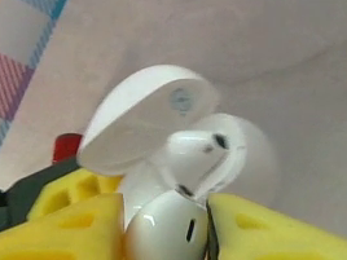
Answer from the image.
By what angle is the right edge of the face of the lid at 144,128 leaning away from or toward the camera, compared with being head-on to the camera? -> Away from the camera by 4°
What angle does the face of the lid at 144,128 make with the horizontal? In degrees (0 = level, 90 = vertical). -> 80°
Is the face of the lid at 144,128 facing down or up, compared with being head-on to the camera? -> Down
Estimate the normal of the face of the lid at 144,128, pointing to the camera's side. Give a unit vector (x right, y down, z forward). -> x=0.10, y=0.72, z=-0.69
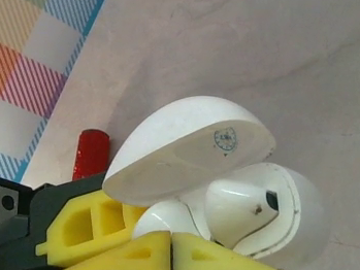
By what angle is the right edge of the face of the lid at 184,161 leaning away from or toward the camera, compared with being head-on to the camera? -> Away from the camera by 1°
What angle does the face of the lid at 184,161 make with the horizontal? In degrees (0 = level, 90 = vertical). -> 79°
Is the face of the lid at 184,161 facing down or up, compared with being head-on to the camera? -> Down
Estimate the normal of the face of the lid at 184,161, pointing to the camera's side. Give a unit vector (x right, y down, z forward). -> x=0.00, y=0.74, z=-0.67
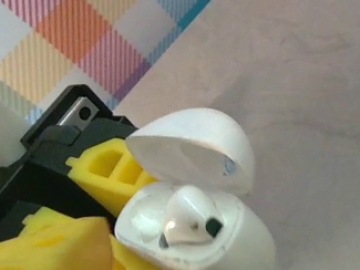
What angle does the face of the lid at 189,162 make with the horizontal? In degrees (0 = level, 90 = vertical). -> 71°
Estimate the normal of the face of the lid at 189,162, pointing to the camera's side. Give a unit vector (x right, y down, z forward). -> x=-0.61, y=0.63, z=-0.48
